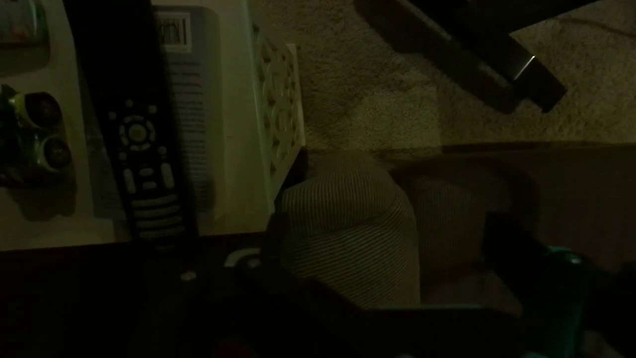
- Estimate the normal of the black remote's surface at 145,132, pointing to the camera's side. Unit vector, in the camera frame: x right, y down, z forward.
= [0.01, 0.19, -0.98]
